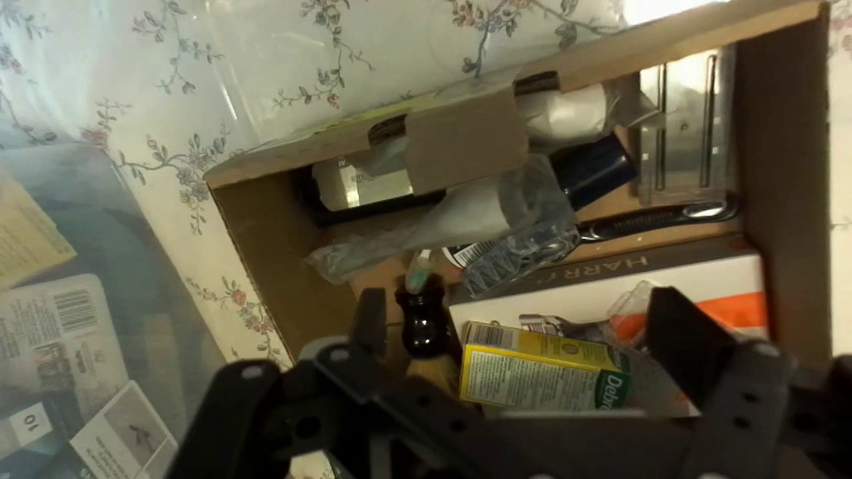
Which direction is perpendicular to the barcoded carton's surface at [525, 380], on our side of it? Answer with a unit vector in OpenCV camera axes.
[-0.24, 0.31, -0.92]
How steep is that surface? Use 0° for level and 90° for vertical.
4 deg.
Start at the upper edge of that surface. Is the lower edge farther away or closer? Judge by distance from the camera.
Farther away.
